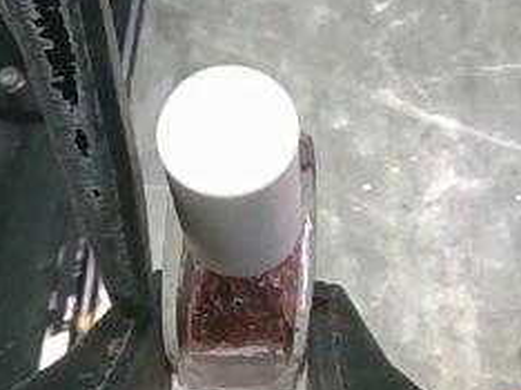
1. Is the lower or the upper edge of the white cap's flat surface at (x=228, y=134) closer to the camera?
Lower.
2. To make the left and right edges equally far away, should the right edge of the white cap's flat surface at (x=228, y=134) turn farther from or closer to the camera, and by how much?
Turn it farther from the camera by 3 deg.
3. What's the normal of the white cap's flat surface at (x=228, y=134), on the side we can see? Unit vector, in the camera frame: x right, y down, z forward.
[-0.02, -0.40, -0.92]
